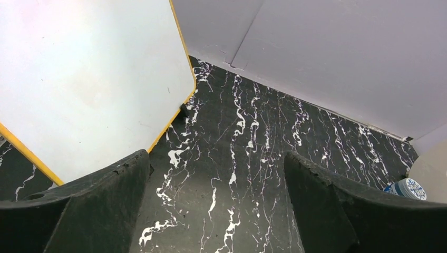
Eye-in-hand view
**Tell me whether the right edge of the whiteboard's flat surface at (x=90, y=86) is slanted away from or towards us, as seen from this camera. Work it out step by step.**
Normal (right, down, forward): (0.92, 0.05, -0.39)
Result: away from us

